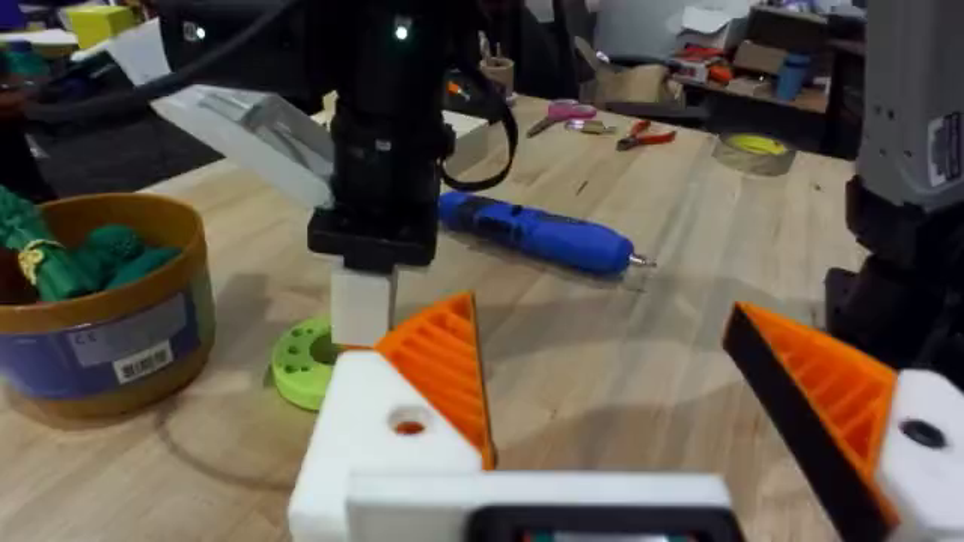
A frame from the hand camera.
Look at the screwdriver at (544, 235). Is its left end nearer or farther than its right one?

farther

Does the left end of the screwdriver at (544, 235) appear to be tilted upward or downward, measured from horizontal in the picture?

upward

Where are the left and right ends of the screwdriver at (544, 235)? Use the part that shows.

(439, 202) and (653, 268)

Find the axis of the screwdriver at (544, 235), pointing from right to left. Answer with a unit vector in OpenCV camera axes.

x=-0.86, y=-0.31, z=0.40

